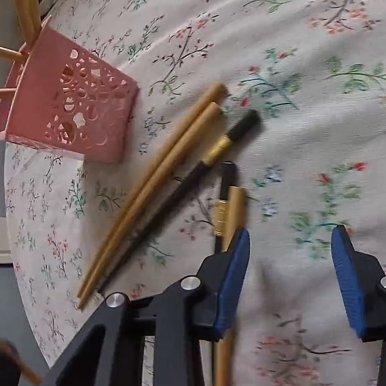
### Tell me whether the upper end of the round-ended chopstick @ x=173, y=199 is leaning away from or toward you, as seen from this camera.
Toward me.

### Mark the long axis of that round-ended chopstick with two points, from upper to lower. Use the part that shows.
x=257, y=112 and x=99, y=292

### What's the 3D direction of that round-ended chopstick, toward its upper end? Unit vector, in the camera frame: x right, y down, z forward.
[0.63, -0.66, -0.42]

